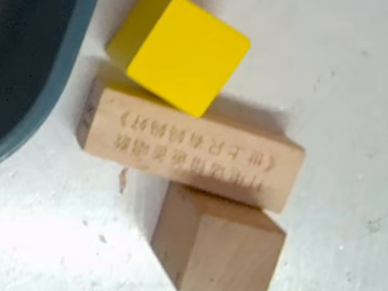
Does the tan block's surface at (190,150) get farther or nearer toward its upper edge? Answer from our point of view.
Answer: nearer
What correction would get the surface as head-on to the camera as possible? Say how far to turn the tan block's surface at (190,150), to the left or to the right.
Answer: turn it 21 degrees to the left
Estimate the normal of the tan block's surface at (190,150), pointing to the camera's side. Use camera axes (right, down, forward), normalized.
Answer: x=0.34, y=0.35, z=-0.88
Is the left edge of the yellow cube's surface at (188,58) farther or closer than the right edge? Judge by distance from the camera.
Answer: closer
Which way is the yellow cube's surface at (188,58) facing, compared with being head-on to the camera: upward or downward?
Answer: downward
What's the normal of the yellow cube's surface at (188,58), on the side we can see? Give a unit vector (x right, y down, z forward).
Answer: x=0.31, y=0.33, z=-0.89
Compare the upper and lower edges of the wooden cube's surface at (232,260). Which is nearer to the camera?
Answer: the upper edge
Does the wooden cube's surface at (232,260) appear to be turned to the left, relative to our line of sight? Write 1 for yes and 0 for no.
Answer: 0
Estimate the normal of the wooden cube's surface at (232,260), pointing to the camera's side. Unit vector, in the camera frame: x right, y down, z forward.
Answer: x=0.31, y=0.31, z=-0.90
